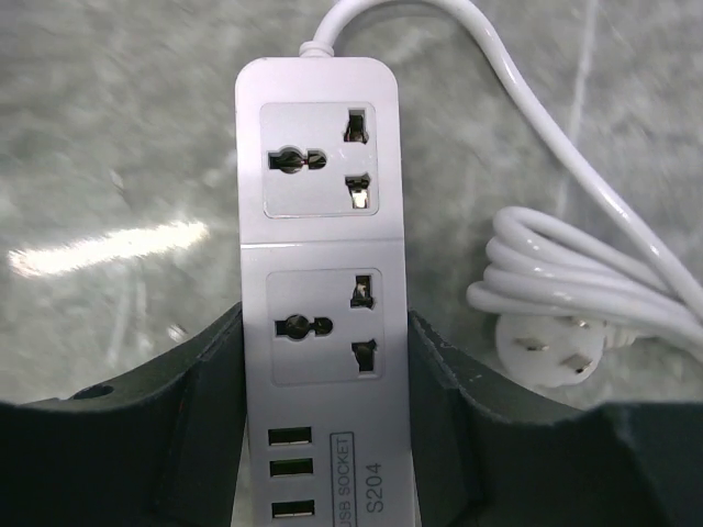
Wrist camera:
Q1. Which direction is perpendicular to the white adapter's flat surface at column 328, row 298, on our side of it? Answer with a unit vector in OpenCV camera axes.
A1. [0.15, -0.02, -0.99]

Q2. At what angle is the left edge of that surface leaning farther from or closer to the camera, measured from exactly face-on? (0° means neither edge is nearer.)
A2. closer by 6 degrees

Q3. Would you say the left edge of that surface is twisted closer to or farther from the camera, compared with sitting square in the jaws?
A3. closer

